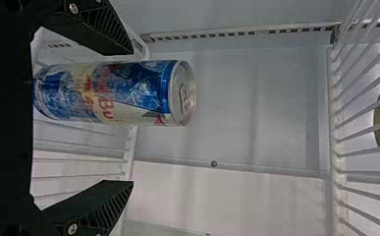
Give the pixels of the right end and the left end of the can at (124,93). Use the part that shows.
(195,92) and (33,94)
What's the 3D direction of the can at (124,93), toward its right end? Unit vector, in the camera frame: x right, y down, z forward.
(0.95, 0.02, -0.32)
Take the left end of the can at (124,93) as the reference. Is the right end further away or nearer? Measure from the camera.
Nearer
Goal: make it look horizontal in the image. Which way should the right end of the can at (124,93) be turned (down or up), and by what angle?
Turn it 1 degree down
